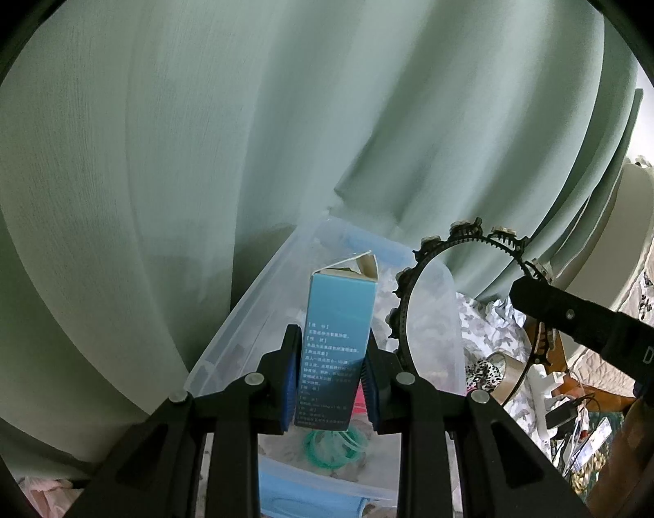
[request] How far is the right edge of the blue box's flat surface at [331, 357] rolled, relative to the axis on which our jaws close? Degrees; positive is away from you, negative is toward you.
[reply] -2
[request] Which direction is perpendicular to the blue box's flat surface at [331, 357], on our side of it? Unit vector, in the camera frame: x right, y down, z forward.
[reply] (-0.01, 0.00, -1.00)
